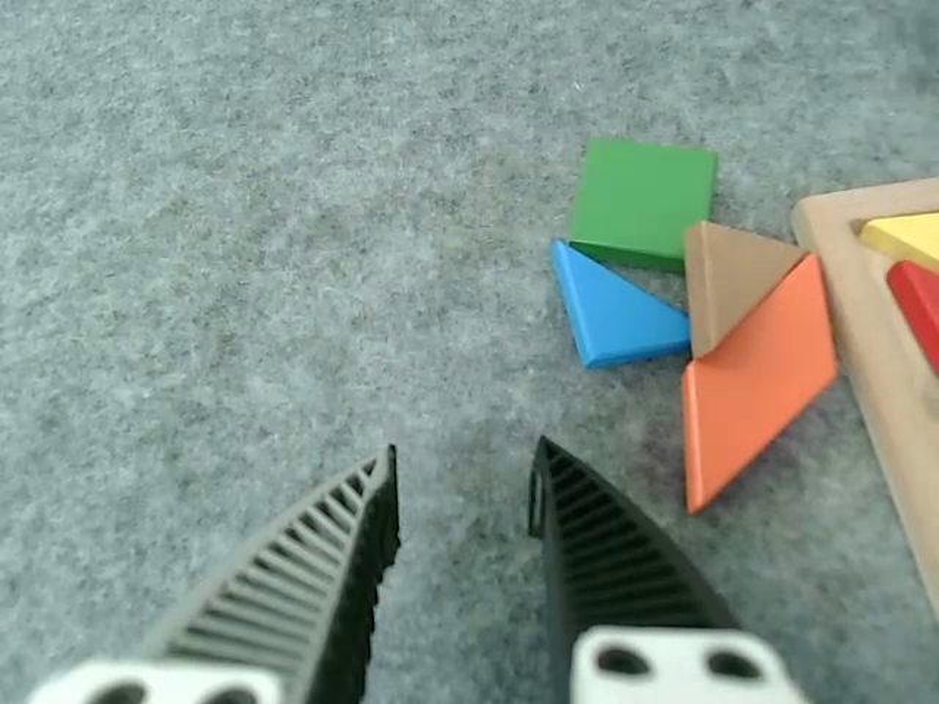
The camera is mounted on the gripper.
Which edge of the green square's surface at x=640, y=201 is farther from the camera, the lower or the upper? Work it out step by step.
Normal (right, down, forward): (-0.03, -0.32, -0.95)
Result: Upper.

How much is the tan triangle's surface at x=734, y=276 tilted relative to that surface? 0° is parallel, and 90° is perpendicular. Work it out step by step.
Normal (right, down, forward): (0.16, -0.34, -0.93)
Other normal: (-0.03, -0.32, -0.95)
Result: 11 degrees.

